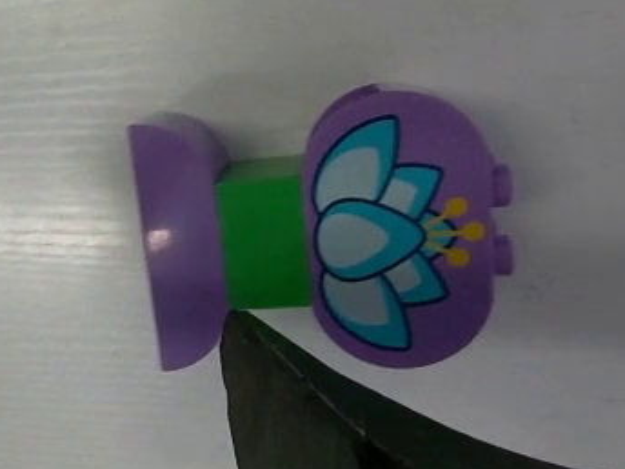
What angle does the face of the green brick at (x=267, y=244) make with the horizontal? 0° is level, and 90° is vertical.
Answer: 3°.
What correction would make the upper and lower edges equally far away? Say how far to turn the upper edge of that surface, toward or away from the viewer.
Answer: Turn it 13° away from the viewer.
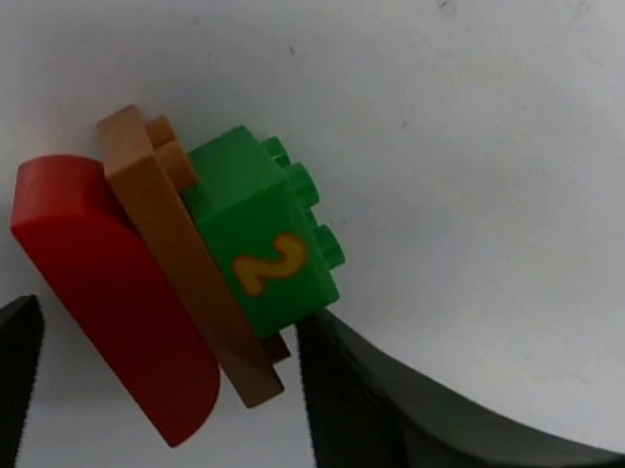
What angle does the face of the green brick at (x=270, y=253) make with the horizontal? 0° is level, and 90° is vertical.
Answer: 2°.
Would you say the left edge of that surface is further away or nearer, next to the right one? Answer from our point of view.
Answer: Nearer.
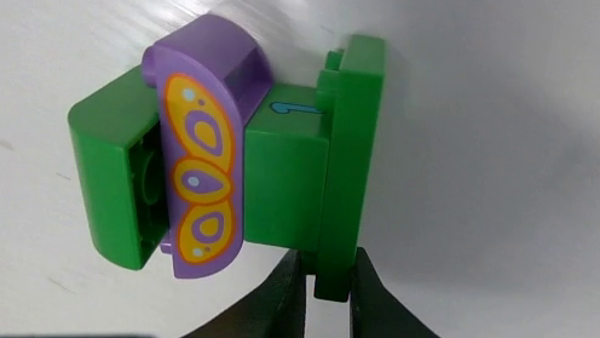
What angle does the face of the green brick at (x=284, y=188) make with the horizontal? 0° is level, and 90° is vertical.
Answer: 1°.
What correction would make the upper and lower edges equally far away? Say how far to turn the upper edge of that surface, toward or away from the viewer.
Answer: Turn it 31° away from the viewer.
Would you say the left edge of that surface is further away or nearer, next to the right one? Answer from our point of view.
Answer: Further away.
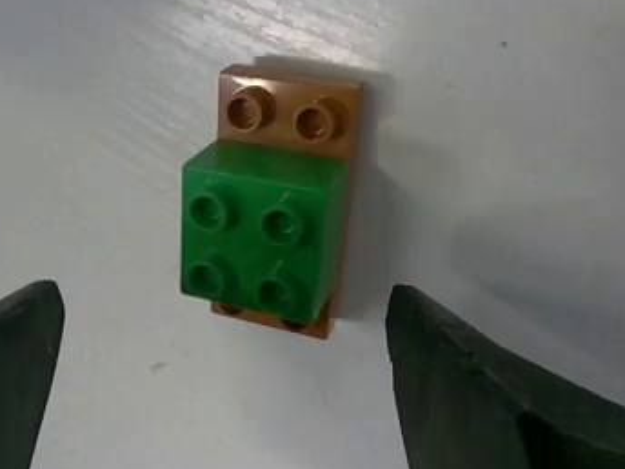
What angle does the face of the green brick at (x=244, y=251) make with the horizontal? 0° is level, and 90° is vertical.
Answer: 7°.
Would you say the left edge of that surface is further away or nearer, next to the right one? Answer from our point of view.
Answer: Further away.
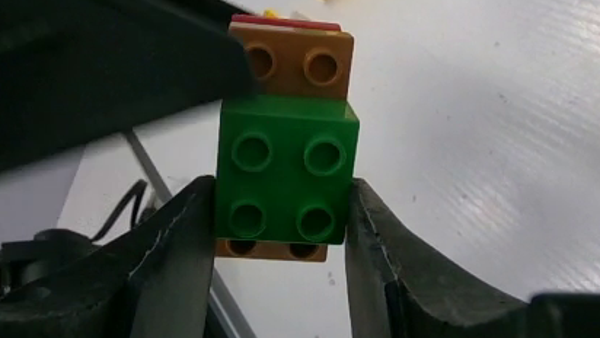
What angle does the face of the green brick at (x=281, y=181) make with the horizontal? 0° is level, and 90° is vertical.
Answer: 60°.
